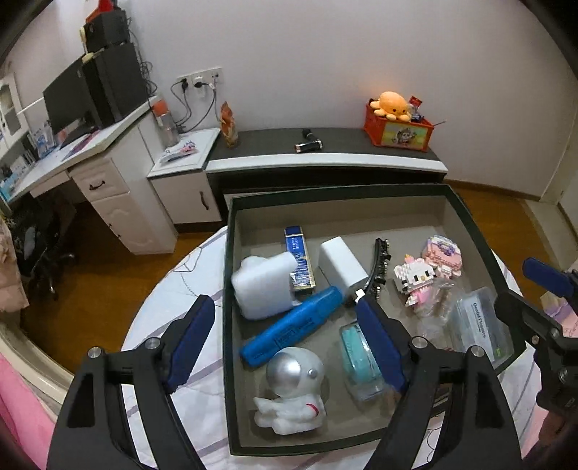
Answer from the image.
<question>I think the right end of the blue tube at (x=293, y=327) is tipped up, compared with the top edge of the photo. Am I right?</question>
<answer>Yes</answer>
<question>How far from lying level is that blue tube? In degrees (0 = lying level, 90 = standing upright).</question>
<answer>6°</answer>
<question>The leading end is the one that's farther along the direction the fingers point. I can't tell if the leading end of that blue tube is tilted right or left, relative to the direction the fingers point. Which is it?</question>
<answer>Right</answer>
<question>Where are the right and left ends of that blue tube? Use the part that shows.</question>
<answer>(x=339, y=290) and (x=244, y=360)</answer>
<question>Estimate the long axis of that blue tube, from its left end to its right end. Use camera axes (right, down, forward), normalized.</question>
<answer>[0.80, -0.55, 0.25]</answer>
